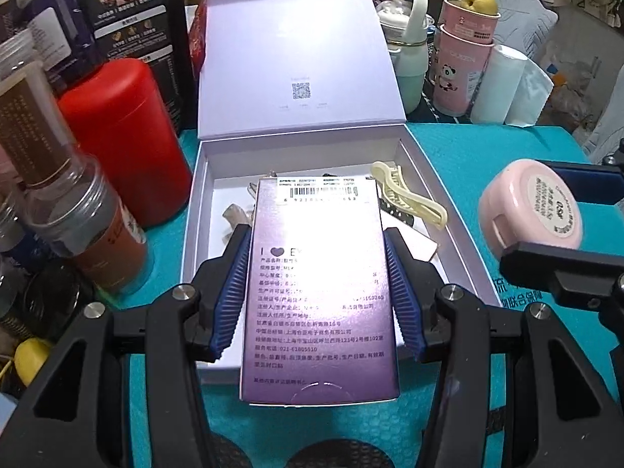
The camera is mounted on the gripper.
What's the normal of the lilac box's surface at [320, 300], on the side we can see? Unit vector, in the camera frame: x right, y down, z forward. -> [0.02, -0.46, -0.89]
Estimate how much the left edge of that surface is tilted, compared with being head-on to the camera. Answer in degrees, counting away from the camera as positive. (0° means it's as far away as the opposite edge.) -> -2
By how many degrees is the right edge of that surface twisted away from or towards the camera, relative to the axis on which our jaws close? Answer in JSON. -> {"direction": "none", "degrees": 0}
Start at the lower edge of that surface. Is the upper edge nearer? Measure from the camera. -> No.
